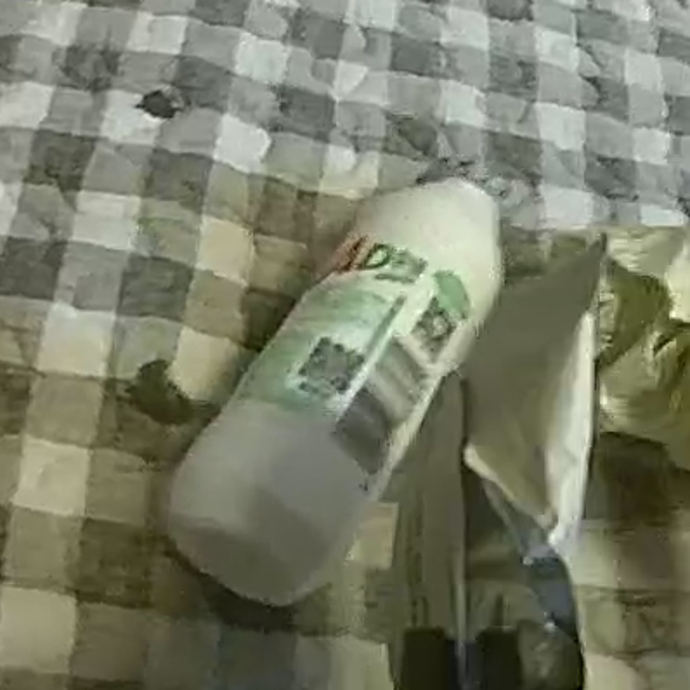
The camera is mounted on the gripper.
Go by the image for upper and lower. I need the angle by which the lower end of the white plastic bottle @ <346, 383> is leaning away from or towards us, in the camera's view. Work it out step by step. Ends: lower <222, 585>; upper <474, 182>
Axis, upper to lower (right, down, forward): [-0.46, 0.72, -0.52]
Result: 31 deg towards
